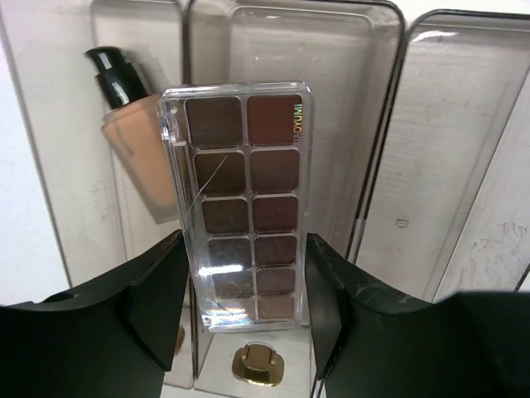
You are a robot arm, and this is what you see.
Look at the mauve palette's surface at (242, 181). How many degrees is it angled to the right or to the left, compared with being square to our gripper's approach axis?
Right by 3 deg.
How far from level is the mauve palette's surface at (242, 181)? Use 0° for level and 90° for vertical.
13 deg.
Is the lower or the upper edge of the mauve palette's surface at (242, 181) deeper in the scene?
Lower.
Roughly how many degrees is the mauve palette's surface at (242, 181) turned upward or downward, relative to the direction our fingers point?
Up by 17 deg.
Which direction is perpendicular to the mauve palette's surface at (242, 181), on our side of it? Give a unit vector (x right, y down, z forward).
x=0.05, y=0.55, z=-0.83
